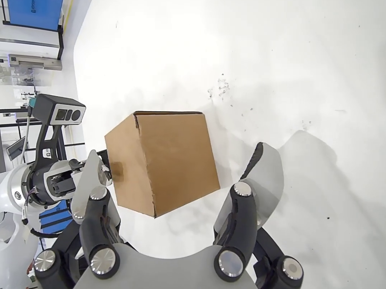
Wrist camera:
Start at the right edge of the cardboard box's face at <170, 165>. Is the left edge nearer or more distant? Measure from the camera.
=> nearer
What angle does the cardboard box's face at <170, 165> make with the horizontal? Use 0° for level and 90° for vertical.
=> 88 degrees
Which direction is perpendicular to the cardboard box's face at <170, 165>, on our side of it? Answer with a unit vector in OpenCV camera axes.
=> x=0.64, y=-0.15, z=-0.75
